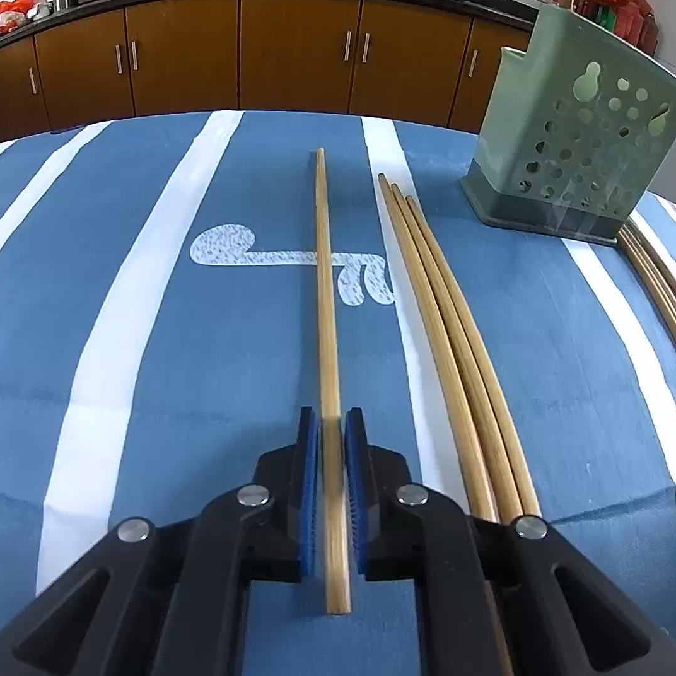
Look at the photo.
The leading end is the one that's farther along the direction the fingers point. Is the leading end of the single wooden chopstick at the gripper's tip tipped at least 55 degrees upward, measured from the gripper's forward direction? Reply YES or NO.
NO
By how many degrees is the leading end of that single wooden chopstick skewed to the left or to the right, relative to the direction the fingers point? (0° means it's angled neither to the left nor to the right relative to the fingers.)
3 degrees to the left.
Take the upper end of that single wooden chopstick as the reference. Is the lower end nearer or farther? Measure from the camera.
Nearer.
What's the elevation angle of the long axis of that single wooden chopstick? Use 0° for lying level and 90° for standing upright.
0 degrees.
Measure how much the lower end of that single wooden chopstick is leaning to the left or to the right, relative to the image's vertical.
3 degrees to the right.
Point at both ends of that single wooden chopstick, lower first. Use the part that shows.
339,615 and 318,147
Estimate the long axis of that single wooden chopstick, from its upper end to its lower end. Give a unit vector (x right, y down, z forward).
x=0.05, y=0.80, z=-0.60
